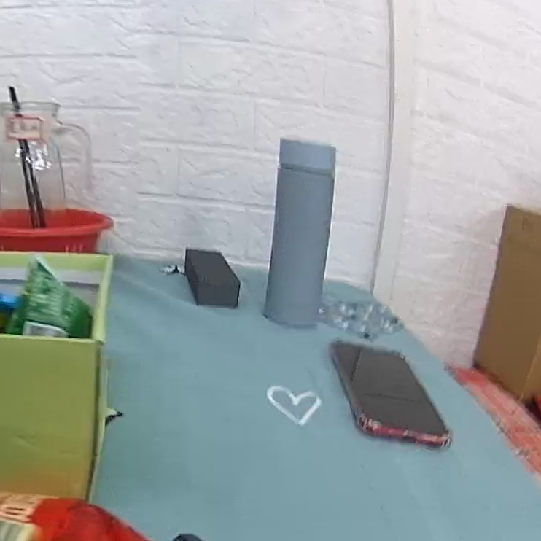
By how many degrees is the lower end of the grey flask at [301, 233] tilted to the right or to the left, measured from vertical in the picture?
Left by 6°

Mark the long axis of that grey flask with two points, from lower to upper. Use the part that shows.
[289, 325] and [307, 142]

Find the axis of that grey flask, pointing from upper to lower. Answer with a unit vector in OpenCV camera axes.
x=-0.14, y=0.97, z=0.19

